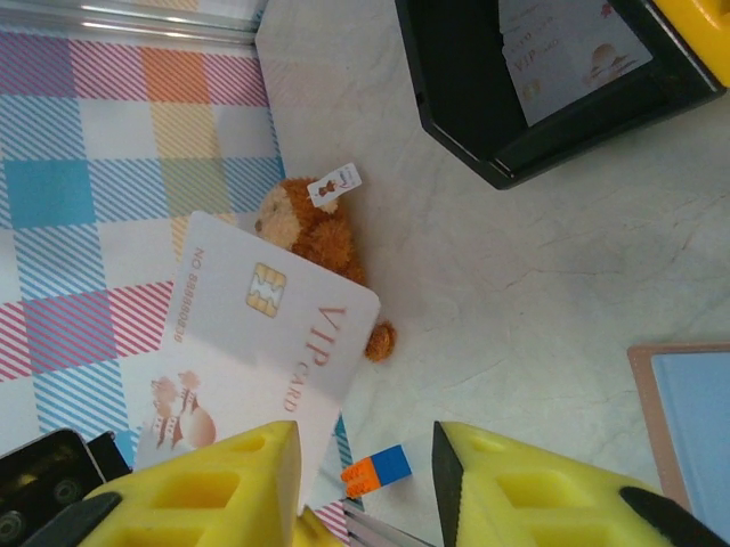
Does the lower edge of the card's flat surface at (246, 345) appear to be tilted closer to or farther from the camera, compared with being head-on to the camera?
farther from the camera
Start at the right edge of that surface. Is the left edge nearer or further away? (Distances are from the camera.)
further away
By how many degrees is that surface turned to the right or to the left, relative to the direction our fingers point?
23° to the left
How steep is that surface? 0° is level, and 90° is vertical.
37°
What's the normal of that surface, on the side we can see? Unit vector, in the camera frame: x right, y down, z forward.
[-0.38, 0.16, -0.91]
